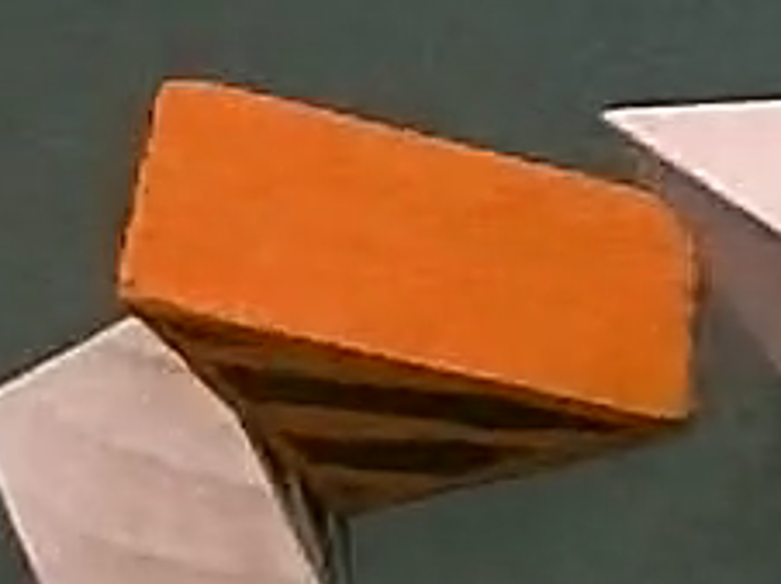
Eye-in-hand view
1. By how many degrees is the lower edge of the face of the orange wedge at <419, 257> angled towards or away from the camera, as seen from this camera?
towards the camera by 21 degrees
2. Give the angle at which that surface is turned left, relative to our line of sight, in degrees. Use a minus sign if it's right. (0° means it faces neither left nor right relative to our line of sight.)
-17
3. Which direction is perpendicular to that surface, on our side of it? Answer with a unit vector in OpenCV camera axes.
x=0.27, y=-0.33, z=-0.91
